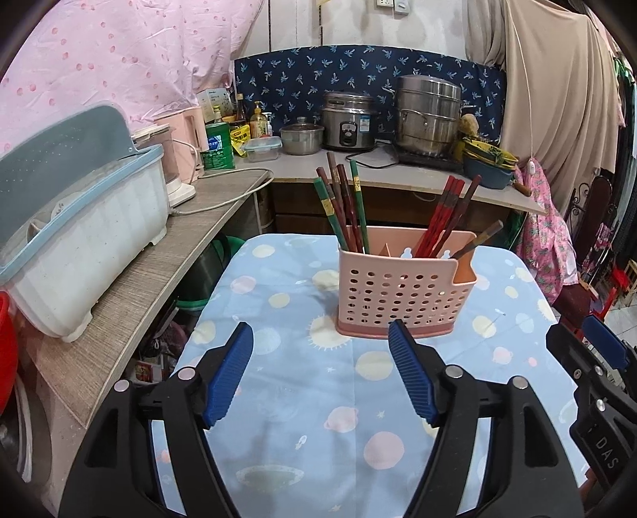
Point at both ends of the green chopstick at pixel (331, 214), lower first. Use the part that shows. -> (345, 252) and (316, 178)
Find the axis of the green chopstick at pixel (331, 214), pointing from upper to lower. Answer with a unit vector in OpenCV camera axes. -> x=0.31, y=0.56, z=0.77
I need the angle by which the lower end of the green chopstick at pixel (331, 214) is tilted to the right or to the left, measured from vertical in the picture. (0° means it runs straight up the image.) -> 22° right
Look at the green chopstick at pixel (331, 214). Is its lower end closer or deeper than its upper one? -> deeper
